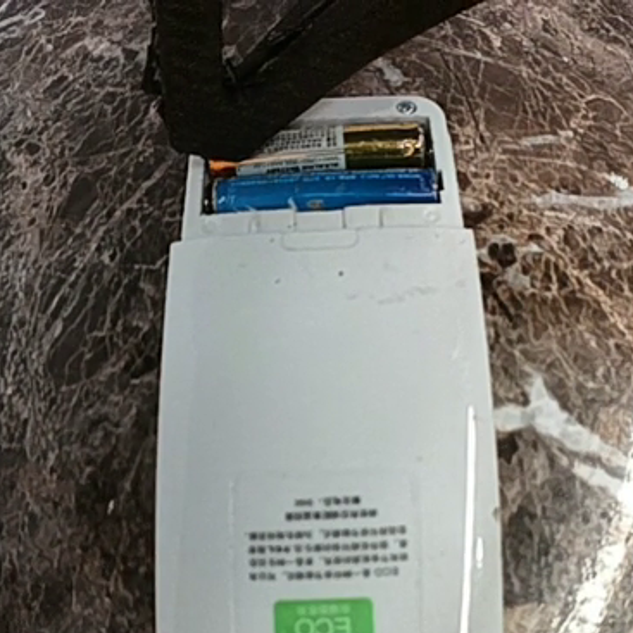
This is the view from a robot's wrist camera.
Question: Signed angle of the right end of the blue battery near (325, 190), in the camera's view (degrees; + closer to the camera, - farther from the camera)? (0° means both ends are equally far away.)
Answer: 3

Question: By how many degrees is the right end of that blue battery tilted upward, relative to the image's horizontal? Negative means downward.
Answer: 2

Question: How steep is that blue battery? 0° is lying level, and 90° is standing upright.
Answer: 1 degree.

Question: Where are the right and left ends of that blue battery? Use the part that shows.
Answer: (438, 188) and (212, 196)

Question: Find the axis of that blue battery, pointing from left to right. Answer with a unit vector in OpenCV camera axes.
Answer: x=1.00, y=-0.03, z=-0.07

